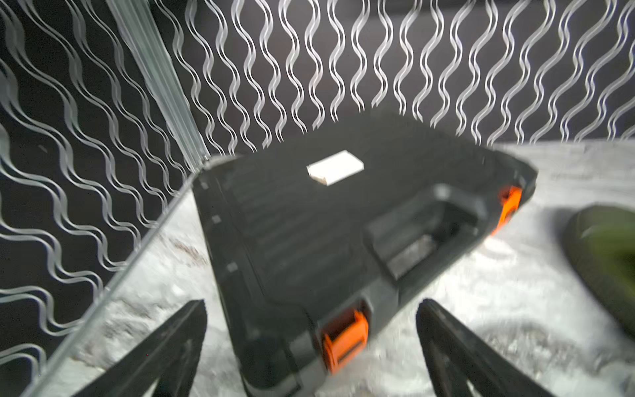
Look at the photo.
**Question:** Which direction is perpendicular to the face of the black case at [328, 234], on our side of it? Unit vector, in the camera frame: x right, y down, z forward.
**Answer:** [-0.06, -0.75, -0.66]

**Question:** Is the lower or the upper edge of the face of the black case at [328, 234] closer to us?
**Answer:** lower

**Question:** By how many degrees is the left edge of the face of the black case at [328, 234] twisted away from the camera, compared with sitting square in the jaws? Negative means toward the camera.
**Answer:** 4

